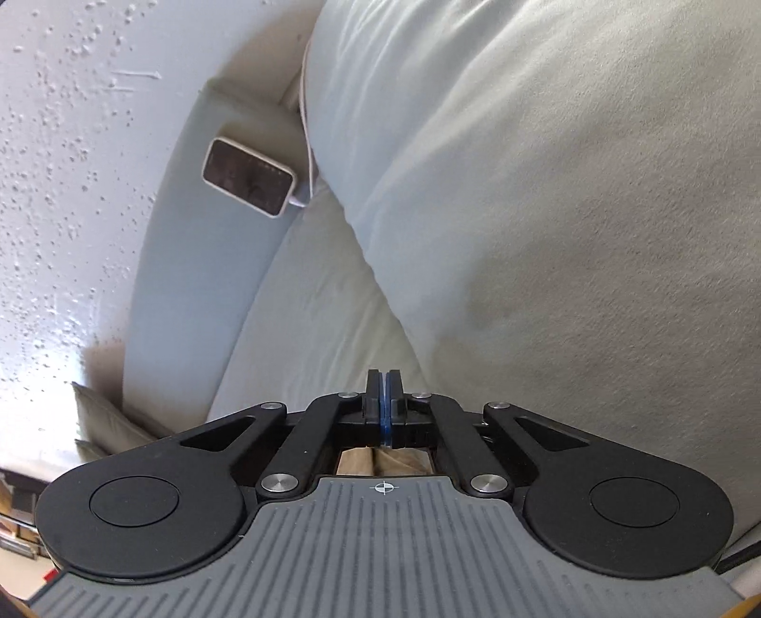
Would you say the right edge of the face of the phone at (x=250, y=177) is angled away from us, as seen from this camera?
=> no
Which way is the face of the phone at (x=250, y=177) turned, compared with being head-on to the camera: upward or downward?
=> downward
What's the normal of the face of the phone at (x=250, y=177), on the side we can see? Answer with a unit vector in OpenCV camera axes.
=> x=-0.14, y=0.50, z=-0.86
